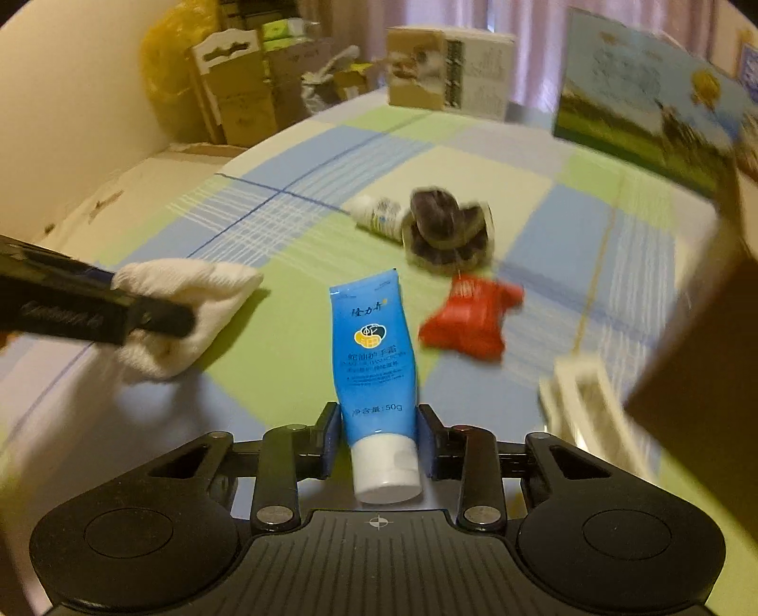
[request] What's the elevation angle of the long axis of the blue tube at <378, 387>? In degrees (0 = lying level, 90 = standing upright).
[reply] 4°
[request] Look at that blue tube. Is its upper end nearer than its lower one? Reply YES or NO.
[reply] NO
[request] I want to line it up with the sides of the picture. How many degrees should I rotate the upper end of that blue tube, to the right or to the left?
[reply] turn it 5° right
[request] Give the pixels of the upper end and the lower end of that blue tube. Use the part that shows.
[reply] <367, 270> and <389, 504>
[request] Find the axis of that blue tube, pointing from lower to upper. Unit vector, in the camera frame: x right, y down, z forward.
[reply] [-0.08, -0.69, 0.72]
